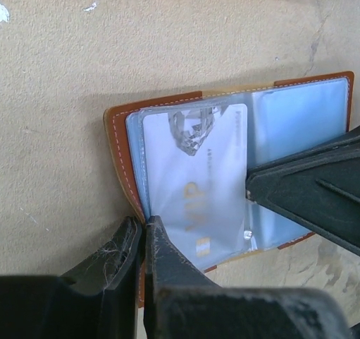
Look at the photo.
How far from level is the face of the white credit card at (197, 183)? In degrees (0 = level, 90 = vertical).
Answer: 7°
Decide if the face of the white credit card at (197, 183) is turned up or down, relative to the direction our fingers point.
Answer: Up
